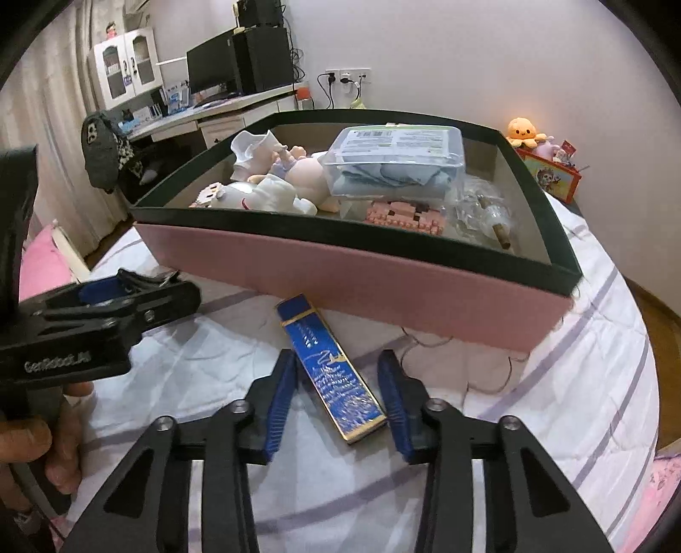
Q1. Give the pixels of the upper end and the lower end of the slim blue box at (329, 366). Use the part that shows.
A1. (291, 296) and (368, 434)

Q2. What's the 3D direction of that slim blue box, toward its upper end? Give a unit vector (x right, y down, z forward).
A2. [-0.46, -0.63, 0.62]

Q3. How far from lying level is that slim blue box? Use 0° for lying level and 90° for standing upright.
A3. 0°

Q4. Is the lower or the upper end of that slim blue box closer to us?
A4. lower

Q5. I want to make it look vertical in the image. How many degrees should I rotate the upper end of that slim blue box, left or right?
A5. turn it 29° right

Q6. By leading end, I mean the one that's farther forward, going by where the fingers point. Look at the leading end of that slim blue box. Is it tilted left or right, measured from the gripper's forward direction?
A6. left

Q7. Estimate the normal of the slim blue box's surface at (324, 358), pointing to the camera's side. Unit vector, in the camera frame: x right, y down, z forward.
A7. [-0.08, -0.67, -0.73]

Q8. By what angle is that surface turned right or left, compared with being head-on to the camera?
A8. 9° left

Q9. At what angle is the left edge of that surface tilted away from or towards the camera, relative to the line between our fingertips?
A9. 6° away

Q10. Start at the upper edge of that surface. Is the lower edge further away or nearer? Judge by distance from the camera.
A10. nearer

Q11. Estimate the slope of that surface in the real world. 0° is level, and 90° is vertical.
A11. 1°

